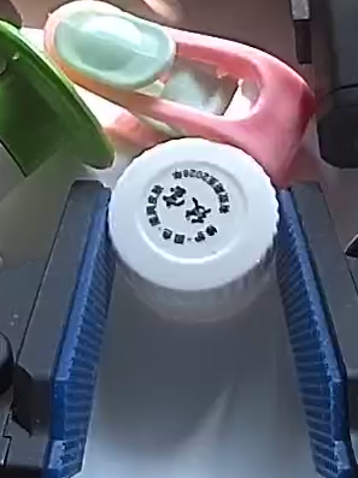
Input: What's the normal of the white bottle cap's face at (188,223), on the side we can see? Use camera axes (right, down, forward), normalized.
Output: [-0.05, -0.30, -0.95]
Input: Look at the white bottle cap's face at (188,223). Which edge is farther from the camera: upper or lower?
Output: Upper
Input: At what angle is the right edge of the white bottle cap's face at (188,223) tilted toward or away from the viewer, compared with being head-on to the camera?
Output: 2 degrees toward
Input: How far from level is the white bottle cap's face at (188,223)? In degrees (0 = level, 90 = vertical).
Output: 4 degrees
